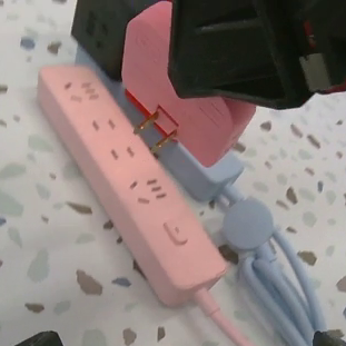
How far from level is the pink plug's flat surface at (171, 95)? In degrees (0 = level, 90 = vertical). 75°
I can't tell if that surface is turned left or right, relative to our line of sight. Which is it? left
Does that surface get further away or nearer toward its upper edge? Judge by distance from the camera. nearer
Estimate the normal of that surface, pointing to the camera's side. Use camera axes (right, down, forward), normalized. (-0.70, 0.51, -0.50)
